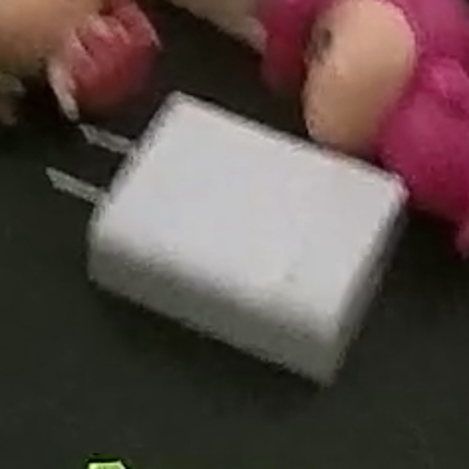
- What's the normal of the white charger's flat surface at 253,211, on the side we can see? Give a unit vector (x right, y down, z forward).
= (-0.01, -0.56, -0.83)
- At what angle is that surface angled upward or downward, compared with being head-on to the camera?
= 35° upward
